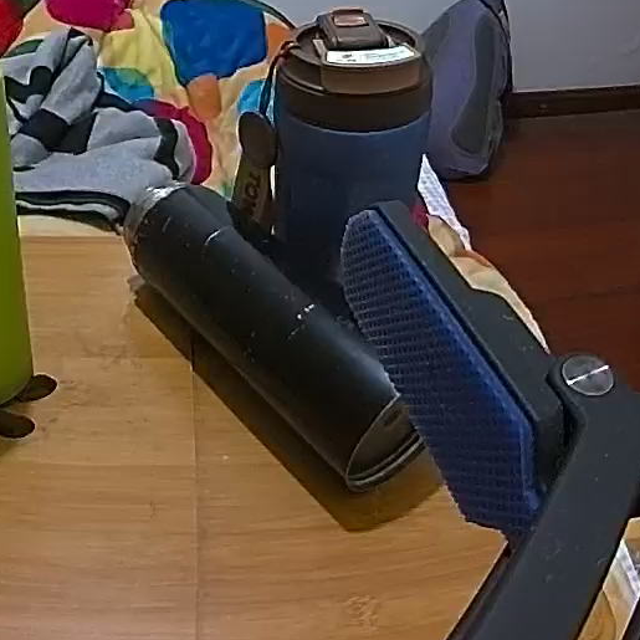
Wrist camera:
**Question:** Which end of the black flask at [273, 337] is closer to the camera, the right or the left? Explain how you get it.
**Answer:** Ends: right [407, 465]; left [137, 203]
Axis, left to right (right, down, forward): [0.61, 0.54, -0.58]
Result: Right.

